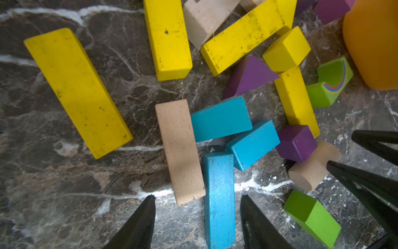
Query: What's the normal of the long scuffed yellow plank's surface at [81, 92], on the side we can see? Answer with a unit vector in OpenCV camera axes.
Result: (0.31, 0.01, -0.95)
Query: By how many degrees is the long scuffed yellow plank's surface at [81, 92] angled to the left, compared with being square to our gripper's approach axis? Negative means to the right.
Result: -20
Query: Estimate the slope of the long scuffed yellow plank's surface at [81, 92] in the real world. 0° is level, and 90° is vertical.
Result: 0°
